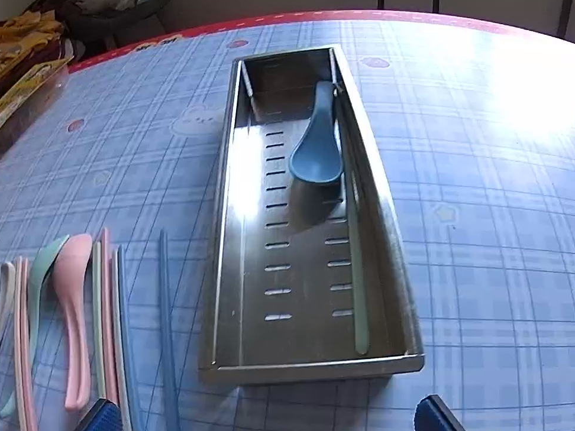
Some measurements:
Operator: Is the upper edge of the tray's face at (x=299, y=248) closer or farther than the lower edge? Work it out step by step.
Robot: Normal (right, down, forward): [-0.15, -0.62, -0.77]
Result: farther
